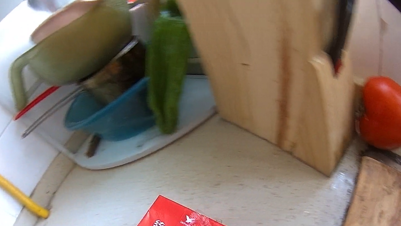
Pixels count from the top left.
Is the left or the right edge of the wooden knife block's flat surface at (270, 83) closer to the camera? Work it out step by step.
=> Normal (right, down, forward): x=-0.68, y=0.64, z=-0.36
Result: right
